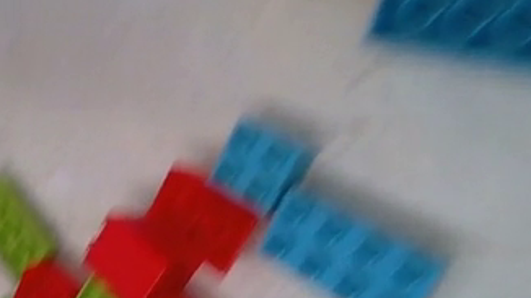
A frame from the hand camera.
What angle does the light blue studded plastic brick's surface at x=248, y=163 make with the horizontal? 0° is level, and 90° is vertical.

2°.

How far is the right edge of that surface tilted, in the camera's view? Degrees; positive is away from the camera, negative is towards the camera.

-23

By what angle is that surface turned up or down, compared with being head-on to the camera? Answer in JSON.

{"direction": "up", "degrees": 5}

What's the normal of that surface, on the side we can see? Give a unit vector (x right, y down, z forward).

(-0.37, -0.11, -0.92)

